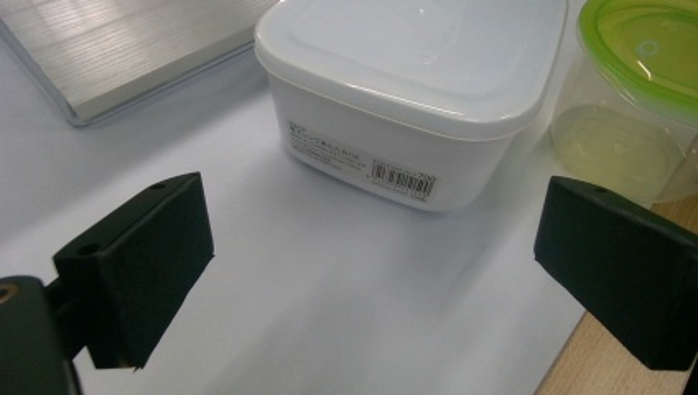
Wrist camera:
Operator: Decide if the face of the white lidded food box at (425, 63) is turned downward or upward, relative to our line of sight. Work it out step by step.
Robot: Normal (right, down, forward): (0.02, -0.58, -0.81)
Result: Up.
